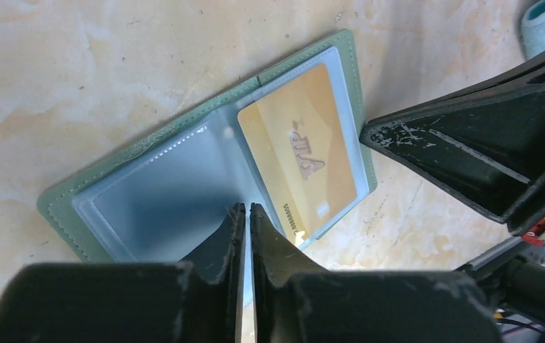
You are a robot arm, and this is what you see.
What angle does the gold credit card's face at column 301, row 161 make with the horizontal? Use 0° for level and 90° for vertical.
3 deg
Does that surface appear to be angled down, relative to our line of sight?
yes
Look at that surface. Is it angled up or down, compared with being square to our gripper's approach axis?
up
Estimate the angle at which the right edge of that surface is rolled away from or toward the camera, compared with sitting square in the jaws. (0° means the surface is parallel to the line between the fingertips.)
away from the camera by 28 deg
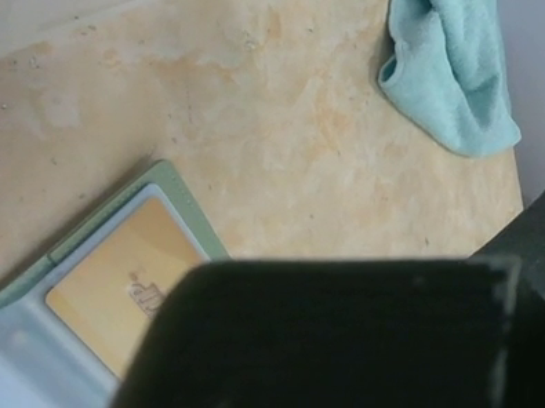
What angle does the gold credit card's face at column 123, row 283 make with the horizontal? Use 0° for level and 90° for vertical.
4 deg
